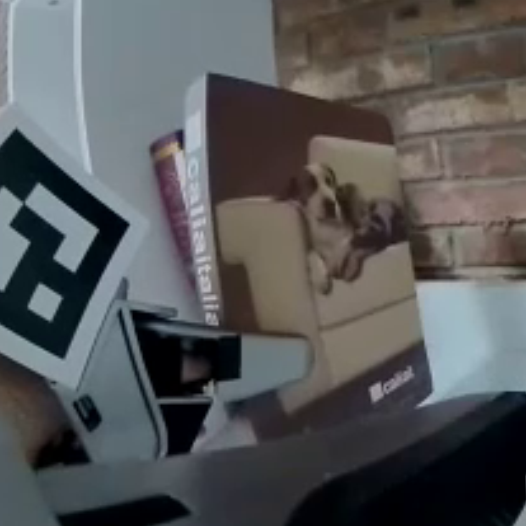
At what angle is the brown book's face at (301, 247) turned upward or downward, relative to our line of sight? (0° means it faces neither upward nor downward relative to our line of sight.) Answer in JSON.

{"direction": "up", "degrees": 4}

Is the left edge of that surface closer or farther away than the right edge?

Closer

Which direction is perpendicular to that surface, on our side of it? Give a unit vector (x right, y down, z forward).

[0.49, -0.03, -0.87]

